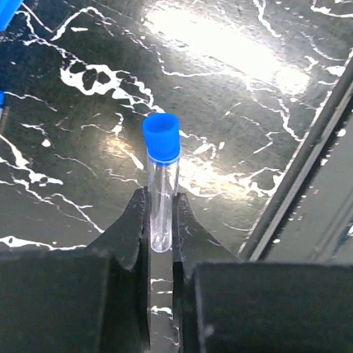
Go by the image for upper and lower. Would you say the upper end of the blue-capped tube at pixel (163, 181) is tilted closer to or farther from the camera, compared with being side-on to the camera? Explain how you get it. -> Ends: upper (165, 113); lower (161, 251)
Axis, lower to upper (right, down, forward): [0.05, -0.59, -0.80]
Result: closer
